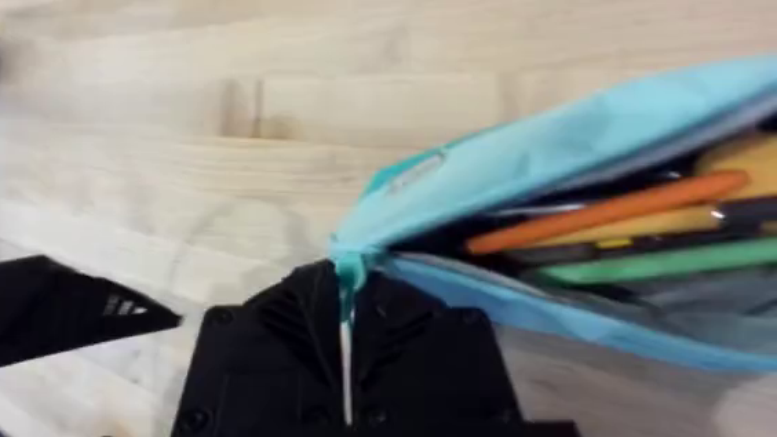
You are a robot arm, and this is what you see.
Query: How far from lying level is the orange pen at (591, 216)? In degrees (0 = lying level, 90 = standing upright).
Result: 0°
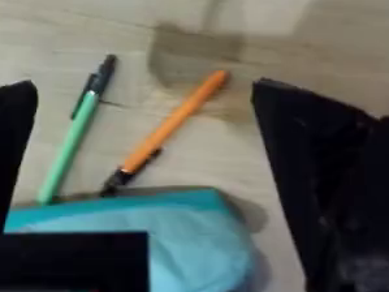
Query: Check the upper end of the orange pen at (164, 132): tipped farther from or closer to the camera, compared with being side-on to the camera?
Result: closer to the camera
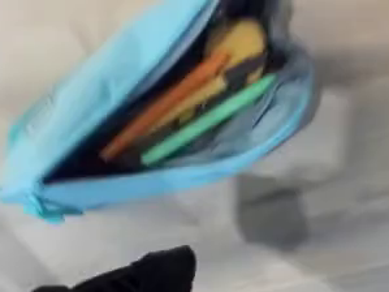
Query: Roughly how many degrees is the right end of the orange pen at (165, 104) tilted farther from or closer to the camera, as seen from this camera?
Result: 12° closer to the camera
